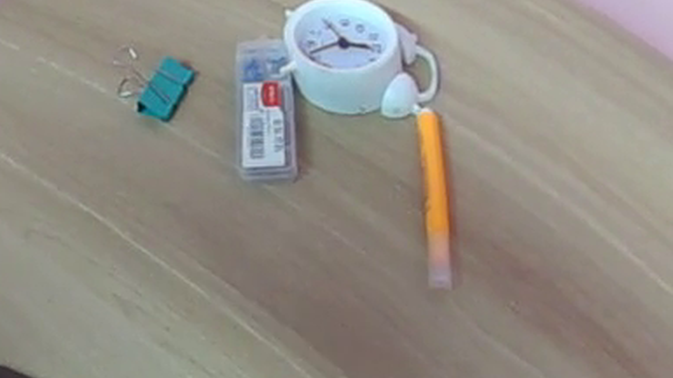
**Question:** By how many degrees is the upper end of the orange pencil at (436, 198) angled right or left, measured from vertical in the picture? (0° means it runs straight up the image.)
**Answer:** 4° left

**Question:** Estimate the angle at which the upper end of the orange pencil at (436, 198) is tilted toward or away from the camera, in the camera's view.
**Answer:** 32° away

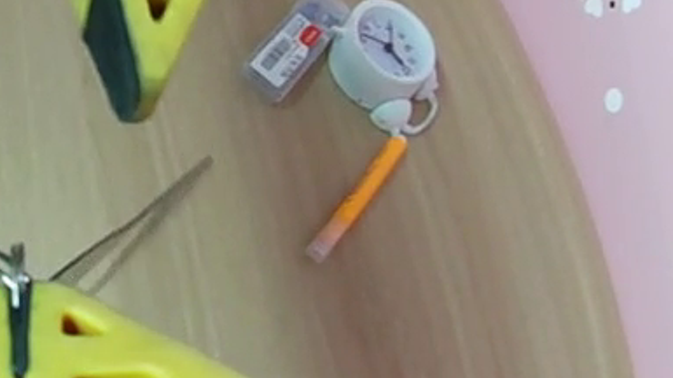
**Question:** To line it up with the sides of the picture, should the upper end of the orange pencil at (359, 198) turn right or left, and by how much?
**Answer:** Turn it 37° left

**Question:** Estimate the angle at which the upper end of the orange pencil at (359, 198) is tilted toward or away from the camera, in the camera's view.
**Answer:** 36° away

